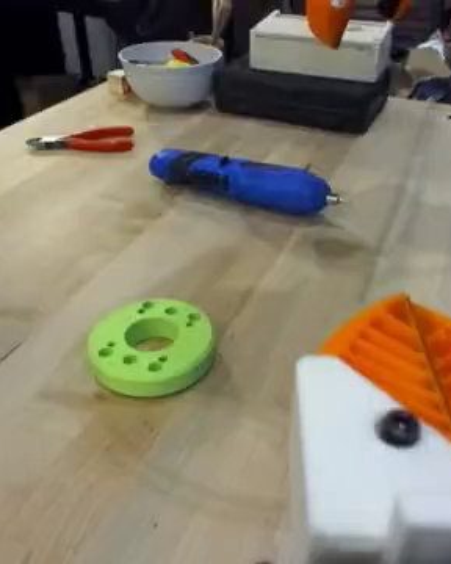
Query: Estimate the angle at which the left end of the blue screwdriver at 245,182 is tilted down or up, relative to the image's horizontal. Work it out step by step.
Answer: Ends: left 150,159; right 338,203
Result: 13° up.
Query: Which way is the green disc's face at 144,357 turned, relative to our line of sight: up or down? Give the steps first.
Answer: Normal (right, down, forward): [-0.02, -0.81, -0.59]
Result: Up.
